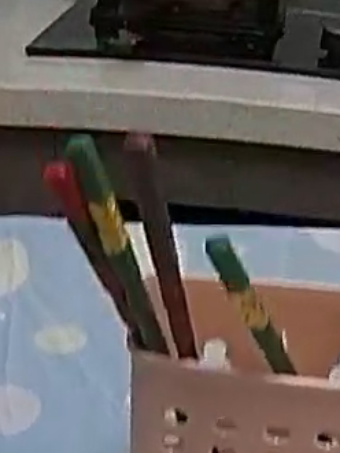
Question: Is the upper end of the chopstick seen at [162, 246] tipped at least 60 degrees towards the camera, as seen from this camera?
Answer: No

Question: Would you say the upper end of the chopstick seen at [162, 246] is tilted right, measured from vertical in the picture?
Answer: No

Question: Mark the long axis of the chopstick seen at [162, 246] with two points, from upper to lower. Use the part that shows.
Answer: [137, 132] and [188, 360]

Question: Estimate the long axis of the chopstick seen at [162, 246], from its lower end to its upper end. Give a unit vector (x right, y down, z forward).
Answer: [-0.14, -0.69, -0.71]

